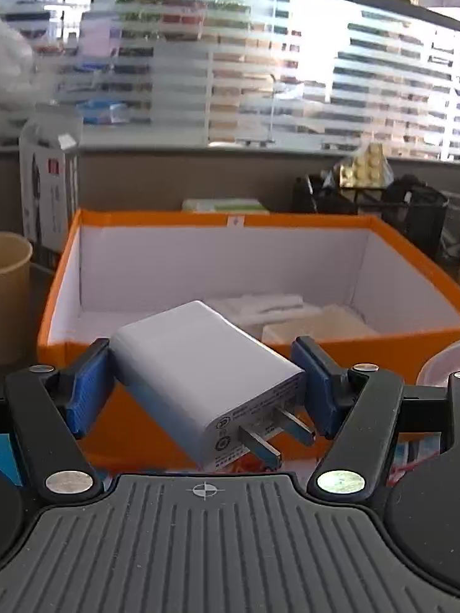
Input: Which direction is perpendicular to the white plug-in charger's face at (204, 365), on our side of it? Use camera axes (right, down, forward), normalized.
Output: x=-0.04, y=-0.80, z=-0.60
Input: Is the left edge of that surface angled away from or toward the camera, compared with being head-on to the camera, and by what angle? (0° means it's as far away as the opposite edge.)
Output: away by 6°
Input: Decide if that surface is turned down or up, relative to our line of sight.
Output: up
